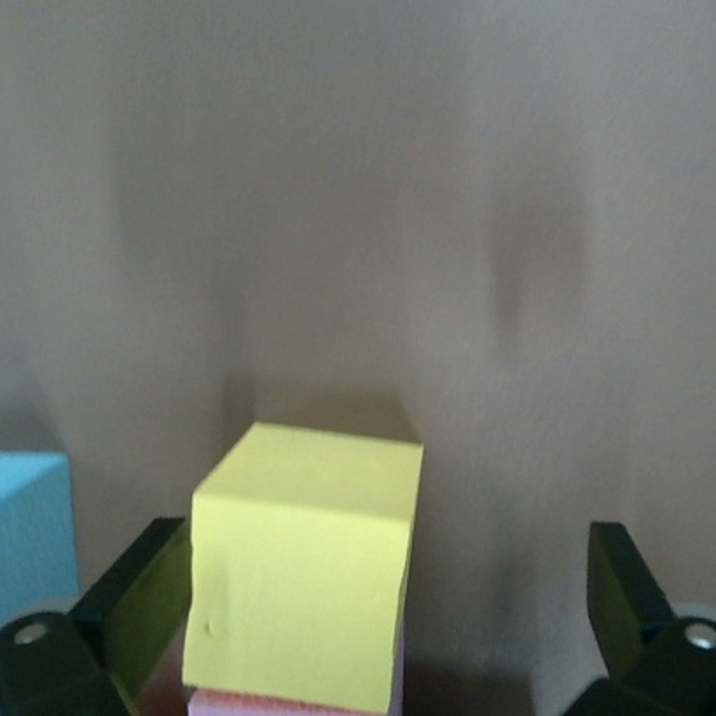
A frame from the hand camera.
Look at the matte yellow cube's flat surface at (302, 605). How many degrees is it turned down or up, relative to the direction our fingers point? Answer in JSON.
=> {"direction": "down", "degrees": 3}
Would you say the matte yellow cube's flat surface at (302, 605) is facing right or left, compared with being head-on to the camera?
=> Left.
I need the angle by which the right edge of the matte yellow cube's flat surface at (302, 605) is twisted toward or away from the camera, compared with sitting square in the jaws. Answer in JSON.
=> {"direction": "toward", "degrees": 1}
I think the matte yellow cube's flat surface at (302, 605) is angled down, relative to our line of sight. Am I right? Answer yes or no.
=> Yes.
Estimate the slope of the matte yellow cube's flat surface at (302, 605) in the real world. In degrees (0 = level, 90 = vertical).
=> 1 degree.
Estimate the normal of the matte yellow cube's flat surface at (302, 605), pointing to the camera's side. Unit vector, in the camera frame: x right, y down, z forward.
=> (-0.13, 0.22, -0.97)
